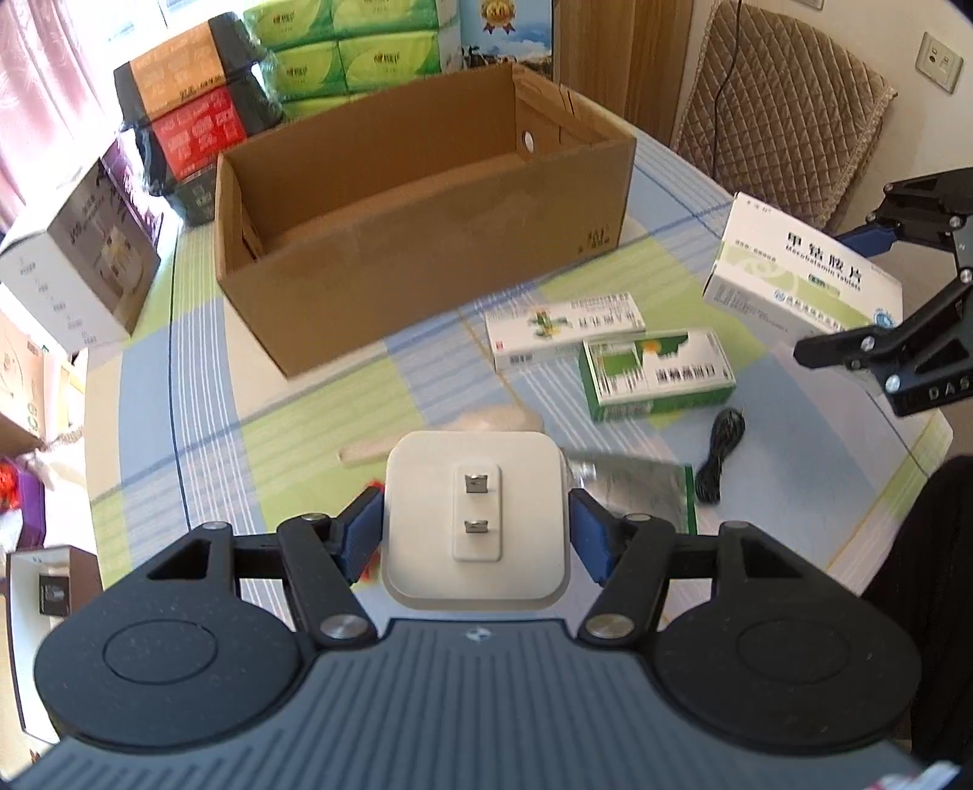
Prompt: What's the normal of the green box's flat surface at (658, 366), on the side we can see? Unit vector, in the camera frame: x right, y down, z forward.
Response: [-0.07, -0.50, -0.86]

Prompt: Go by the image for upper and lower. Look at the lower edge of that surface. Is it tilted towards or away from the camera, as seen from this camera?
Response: towards the camera

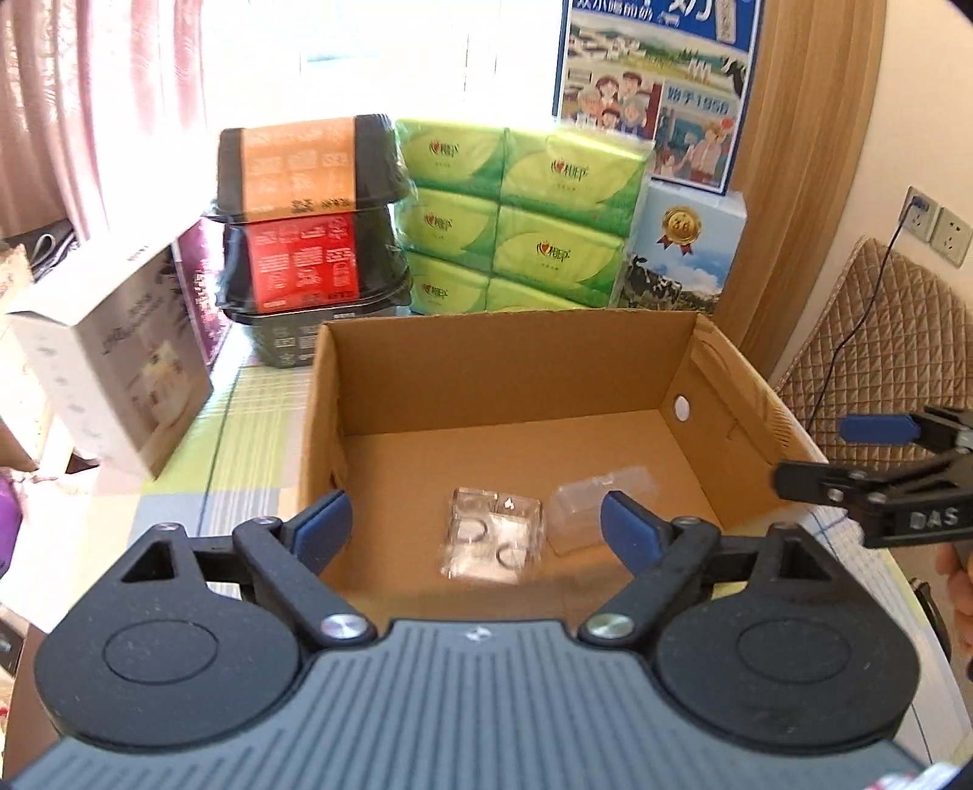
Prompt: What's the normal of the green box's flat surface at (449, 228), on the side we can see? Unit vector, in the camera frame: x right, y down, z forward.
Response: [-0.46, 0.56, -0.69]

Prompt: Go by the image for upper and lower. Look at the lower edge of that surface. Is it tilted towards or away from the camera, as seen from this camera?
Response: away from the camera

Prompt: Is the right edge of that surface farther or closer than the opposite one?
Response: closer

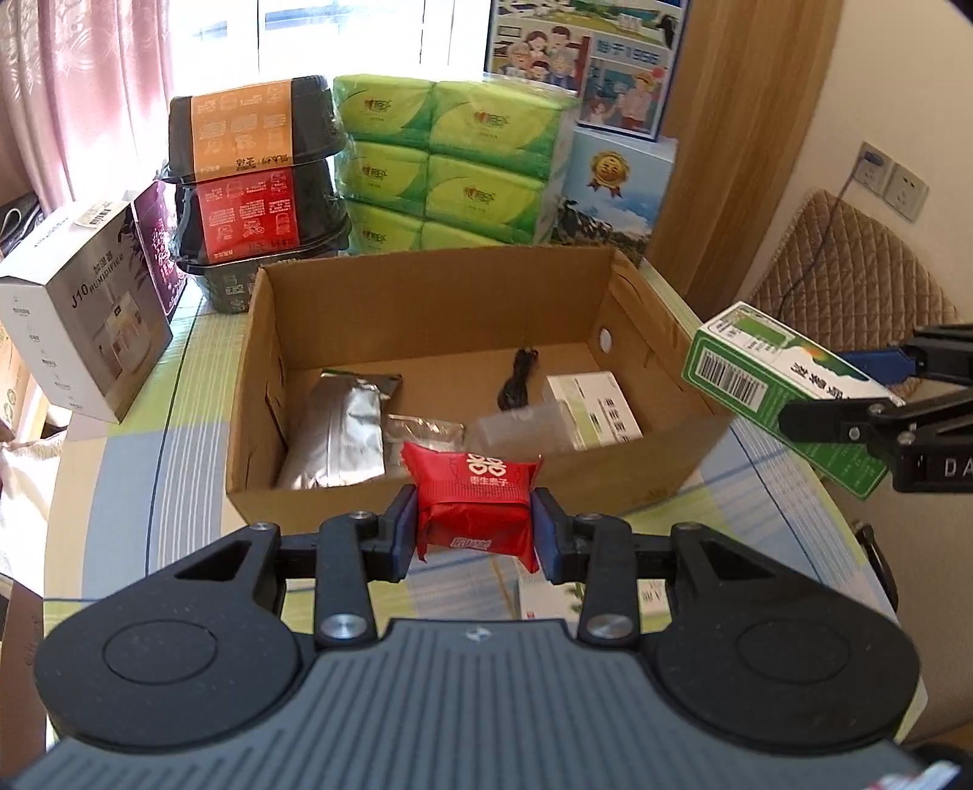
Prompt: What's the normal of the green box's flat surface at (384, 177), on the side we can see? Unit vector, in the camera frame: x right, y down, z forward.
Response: [-0.40, 0.64, -0.66]

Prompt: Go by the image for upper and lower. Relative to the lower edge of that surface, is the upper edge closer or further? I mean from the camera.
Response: closer

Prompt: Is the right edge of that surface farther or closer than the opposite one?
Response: closer

